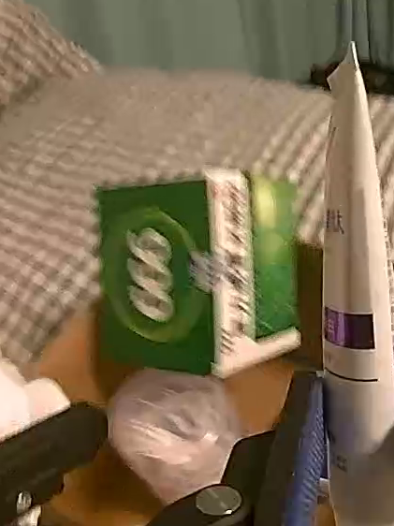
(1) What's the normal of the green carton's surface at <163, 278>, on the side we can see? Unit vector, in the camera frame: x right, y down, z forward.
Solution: [-0.59, 0.09, -0.81]
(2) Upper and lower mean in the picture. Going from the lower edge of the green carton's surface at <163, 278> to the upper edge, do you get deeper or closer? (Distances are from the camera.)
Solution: closer
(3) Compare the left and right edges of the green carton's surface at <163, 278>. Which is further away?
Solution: left
